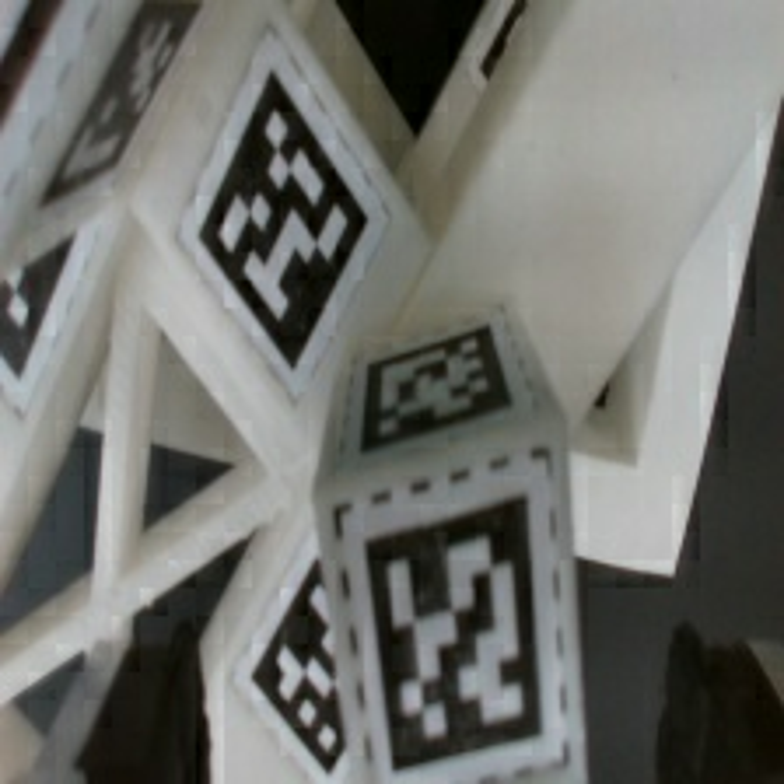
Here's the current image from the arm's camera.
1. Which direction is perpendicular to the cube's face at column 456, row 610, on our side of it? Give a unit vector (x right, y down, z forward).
x=-0.02, y=0.34, z=-0.94
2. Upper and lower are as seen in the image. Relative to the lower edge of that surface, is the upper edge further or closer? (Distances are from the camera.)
Closer.
